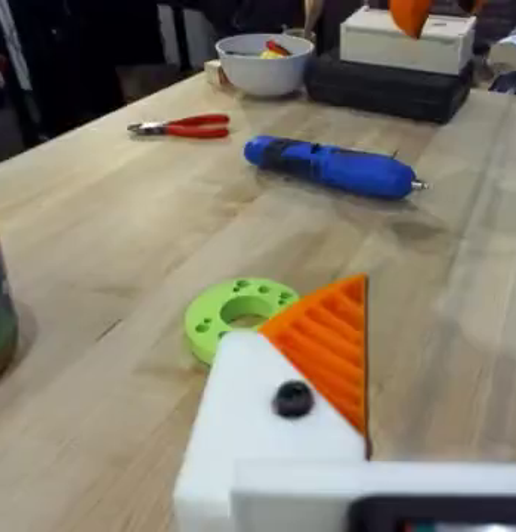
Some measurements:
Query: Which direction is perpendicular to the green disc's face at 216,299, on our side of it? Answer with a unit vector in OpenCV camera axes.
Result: (-0.07, -0.80, -0.59)
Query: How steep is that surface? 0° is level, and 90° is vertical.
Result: 1 degree
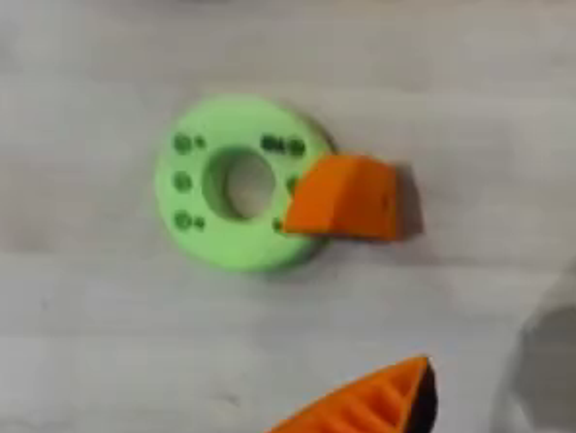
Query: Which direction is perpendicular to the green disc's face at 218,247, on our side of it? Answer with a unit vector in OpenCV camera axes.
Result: (-0.45, -0.07, -0.89)
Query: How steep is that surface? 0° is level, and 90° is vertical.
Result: 1 degree
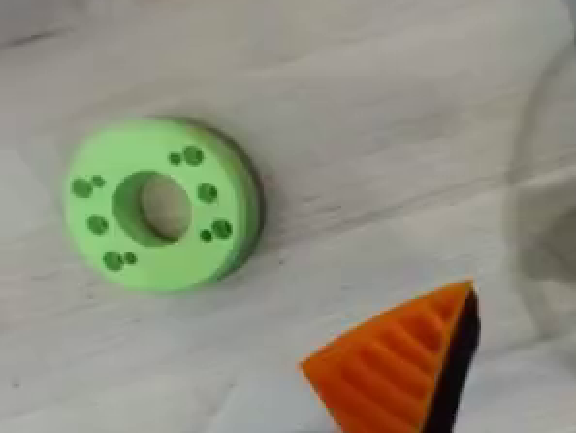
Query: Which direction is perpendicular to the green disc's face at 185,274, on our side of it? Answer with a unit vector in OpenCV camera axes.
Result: (-0.39, 0.11, -0.91)
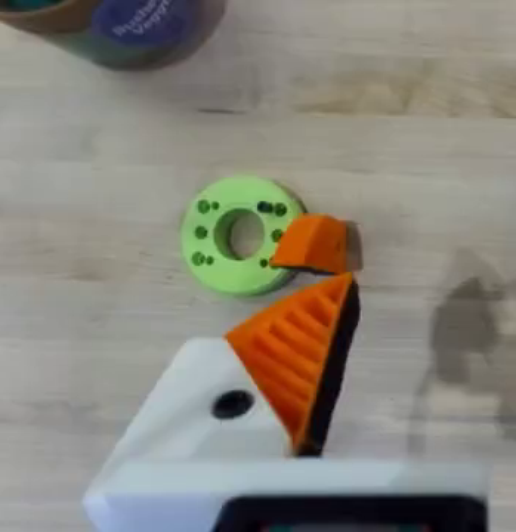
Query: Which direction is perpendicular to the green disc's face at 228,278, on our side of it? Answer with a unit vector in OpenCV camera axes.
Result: (-0.43, -0.08, -0.90)
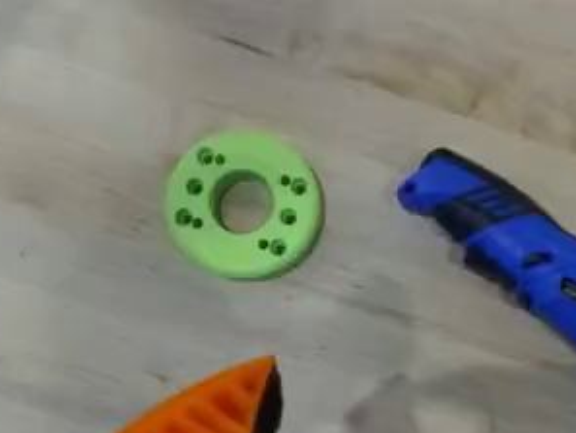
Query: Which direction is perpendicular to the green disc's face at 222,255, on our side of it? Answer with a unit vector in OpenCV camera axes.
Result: (-0.16, -0.23, -0.96)
